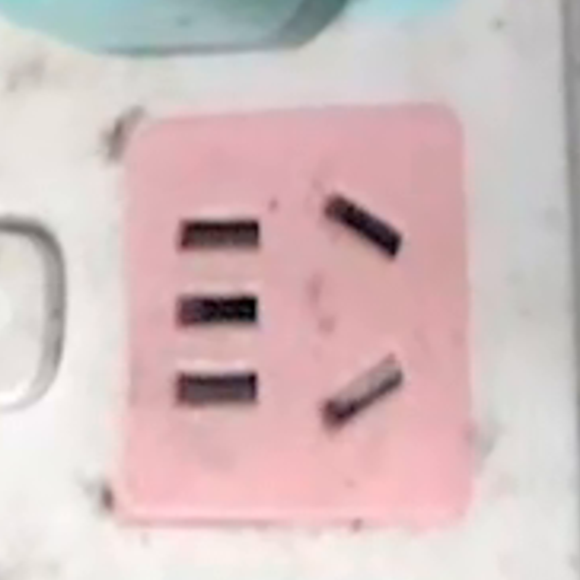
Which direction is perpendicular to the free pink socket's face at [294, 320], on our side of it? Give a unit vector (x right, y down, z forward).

(-0.32, -0.02, -0.95)

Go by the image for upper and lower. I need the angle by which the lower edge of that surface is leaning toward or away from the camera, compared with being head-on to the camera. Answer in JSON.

{"direction": "none", "degrees": 0}

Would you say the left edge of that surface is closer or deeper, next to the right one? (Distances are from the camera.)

deeper

